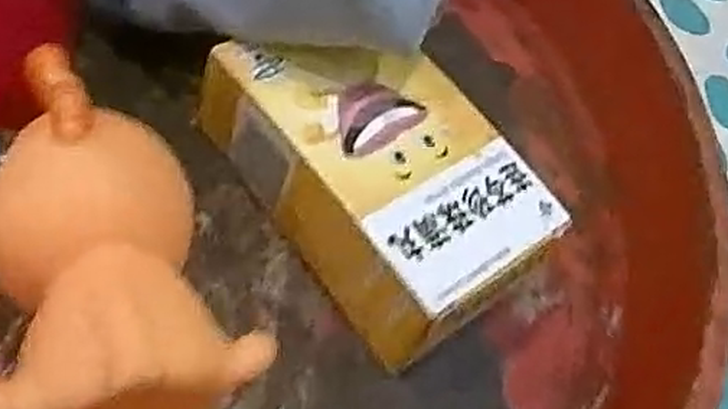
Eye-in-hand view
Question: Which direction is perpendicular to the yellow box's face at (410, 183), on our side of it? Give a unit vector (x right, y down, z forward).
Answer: (0.27, -0.56, -0.78)

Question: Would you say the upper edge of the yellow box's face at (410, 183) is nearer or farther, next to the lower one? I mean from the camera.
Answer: farther

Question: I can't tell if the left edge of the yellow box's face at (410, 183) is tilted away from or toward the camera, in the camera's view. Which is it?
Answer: toward the camera

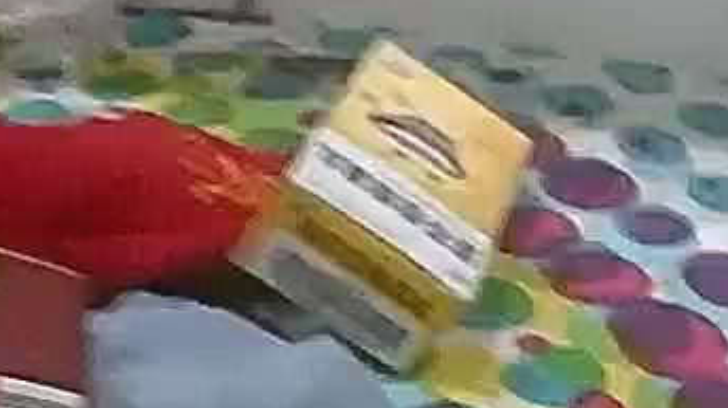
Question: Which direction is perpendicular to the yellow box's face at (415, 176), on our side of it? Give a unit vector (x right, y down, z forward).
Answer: (0.50, -0.67, -0.55)

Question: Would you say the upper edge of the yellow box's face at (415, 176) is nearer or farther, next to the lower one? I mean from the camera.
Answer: farther

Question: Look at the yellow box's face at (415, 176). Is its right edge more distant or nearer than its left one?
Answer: more distant

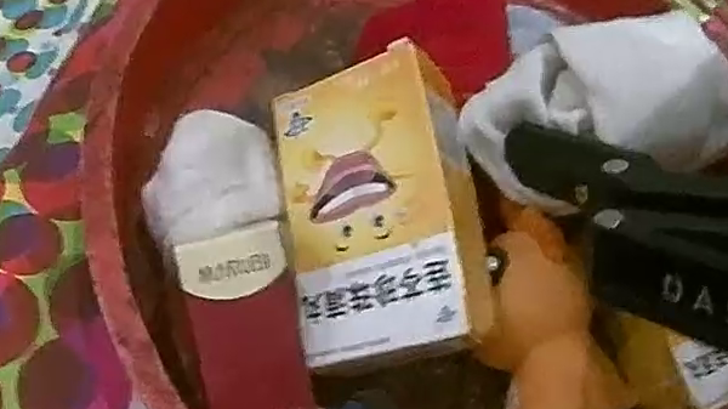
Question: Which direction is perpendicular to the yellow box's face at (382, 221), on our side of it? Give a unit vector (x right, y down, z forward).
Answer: (-0.43, -0.23, -0.87)

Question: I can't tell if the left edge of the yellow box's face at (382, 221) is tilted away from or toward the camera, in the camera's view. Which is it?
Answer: away from the camera

